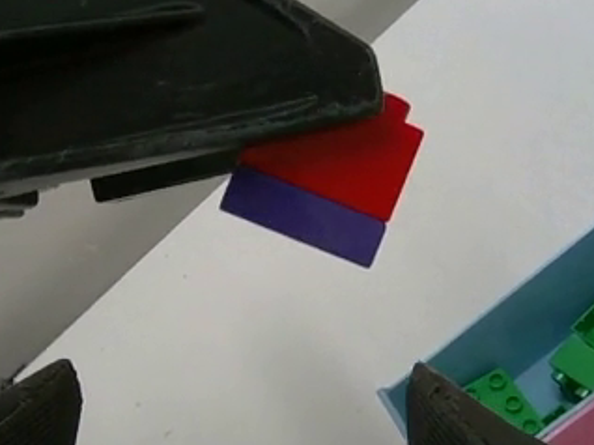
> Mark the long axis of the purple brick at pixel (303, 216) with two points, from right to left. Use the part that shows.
(378, 246) and (227, 185)
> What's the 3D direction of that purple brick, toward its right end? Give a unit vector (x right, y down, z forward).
(0.92, 0.37, 0.14)
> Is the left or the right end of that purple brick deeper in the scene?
Right
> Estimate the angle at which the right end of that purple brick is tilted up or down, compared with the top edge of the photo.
22 degrees down
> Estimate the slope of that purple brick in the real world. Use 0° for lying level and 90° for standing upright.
53 degrees
